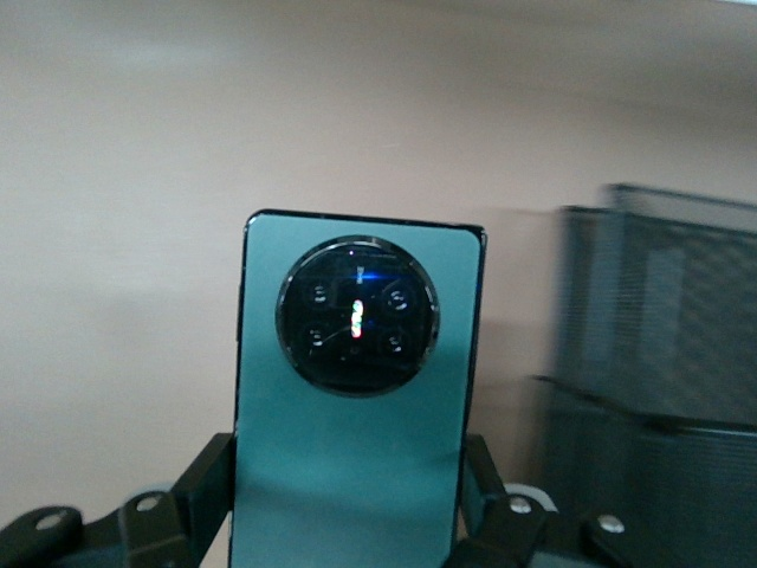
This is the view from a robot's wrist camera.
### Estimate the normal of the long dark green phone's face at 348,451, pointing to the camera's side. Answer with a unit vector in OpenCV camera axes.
(-0.03, 0.08, -1.00)

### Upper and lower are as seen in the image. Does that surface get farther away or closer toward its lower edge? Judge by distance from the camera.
Farther away

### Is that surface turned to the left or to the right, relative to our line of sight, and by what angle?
5 deg to the left

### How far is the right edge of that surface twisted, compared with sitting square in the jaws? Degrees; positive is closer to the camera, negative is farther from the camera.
2

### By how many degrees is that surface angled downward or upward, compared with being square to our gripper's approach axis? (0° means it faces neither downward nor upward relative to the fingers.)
2 deg upward

